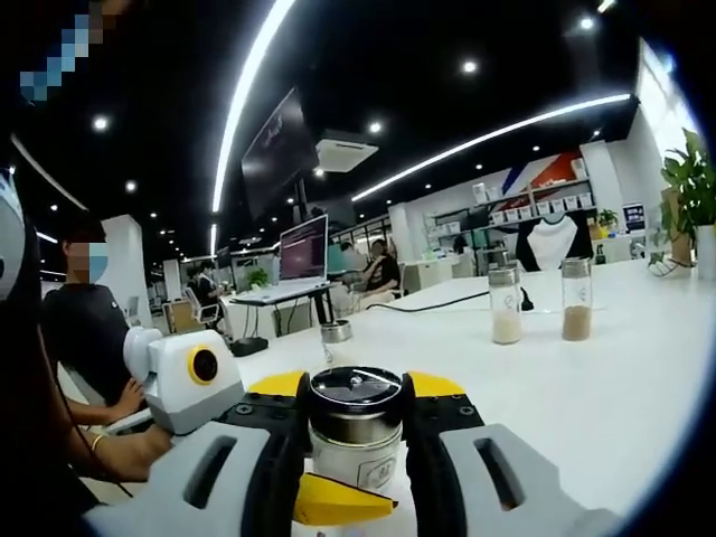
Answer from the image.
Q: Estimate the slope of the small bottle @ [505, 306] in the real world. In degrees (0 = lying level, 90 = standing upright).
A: 88 degrees
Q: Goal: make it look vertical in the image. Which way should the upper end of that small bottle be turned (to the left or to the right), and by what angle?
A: turn it to the right by 5 degrees
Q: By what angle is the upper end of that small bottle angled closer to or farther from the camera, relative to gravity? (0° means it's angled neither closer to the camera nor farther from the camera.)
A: 0 degrees
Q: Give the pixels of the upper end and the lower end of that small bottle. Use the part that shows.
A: [501, 268] and [507, 344]
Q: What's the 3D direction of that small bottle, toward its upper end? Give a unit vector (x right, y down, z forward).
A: (-0.19, -0.98, 0.00)
